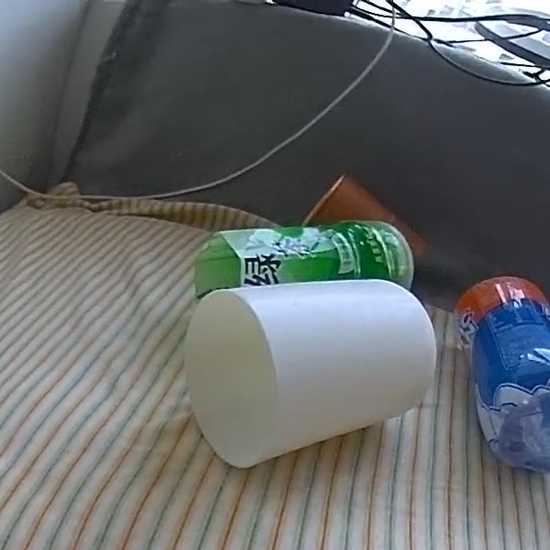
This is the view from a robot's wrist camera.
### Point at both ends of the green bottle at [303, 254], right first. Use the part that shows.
[414, 250] and [193, 266]

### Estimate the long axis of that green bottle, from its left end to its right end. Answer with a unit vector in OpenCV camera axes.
x=0.88, y=-0.07, z=0.46

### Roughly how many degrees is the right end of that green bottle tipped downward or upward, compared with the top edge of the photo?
4° upward

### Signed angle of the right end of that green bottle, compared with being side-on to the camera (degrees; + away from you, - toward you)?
32

